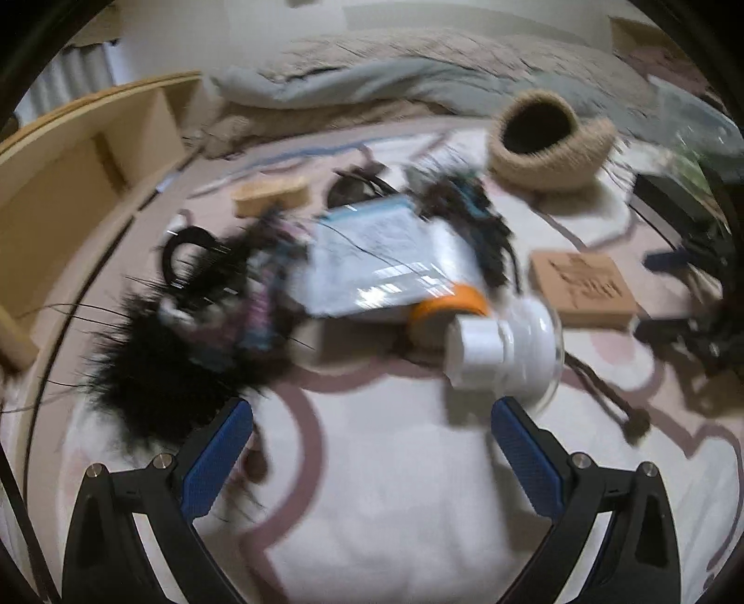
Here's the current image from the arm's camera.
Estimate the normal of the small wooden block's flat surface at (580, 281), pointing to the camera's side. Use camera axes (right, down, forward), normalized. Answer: (-0.20, -0.65, -0.73)
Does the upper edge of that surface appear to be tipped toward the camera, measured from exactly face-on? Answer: Nope.
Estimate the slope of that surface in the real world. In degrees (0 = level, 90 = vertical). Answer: 8 degrees.
